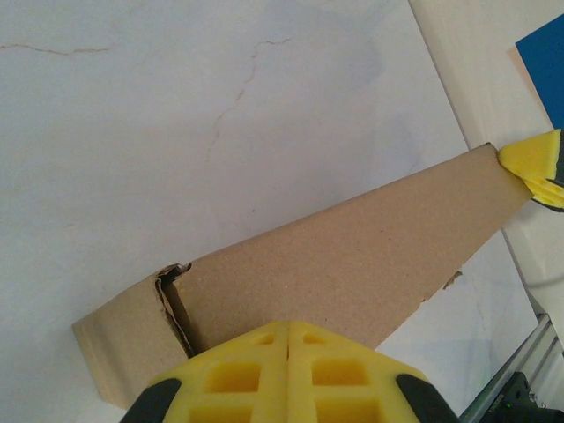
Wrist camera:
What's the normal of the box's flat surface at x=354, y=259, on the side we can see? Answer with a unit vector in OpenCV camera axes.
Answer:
x=0.49, y=-0.43, z=-0.76
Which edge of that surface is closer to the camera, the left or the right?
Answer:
left
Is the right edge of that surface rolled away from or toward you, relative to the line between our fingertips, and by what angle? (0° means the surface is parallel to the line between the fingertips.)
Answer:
away by 31 degrees
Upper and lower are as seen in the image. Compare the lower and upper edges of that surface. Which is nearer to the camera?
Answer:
lower
